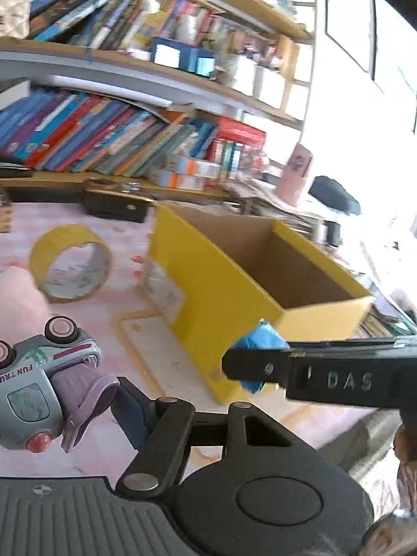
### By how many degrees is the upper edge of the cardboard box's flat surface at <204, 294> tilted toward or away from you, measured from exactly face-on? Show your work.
Normal (right, down, forward): x=-0.74, y=0.03, z=-0.67
Result: 4 degrees toward

